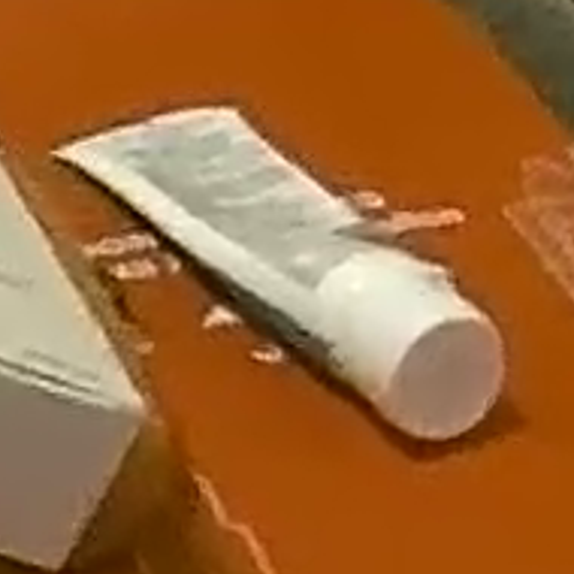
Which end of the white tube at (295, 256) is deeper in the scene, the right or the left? left
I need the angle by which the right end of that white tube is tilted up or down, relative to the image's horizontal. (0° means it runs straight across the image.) 39 degrees down
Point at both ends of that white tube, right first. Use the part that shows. (487, 416) and (97, 104)
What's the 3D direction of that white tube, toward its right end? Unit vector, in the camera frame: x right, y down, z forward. [0.46, 0.37, -0.81]
